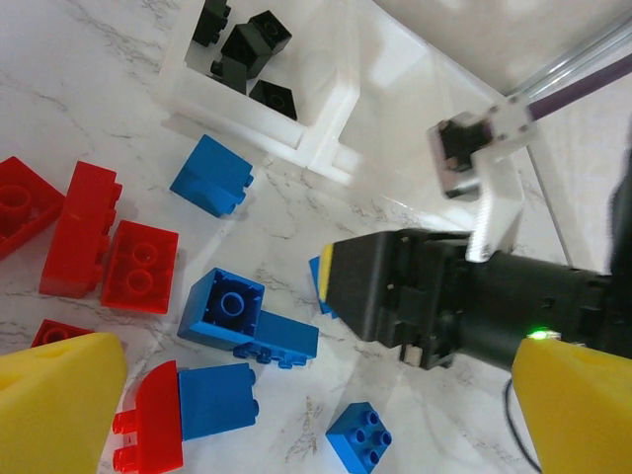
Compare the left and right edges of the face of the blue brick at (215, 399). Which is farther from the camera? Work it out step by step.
Normal (right, down, forward): [0.58, -0.38, -0.72]
Result: Right
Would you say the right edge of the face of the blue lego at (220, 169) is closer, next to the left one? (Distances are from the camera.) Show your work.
Normal (right, down, forward): [0.56, -0.35, -0.75]
Result: No
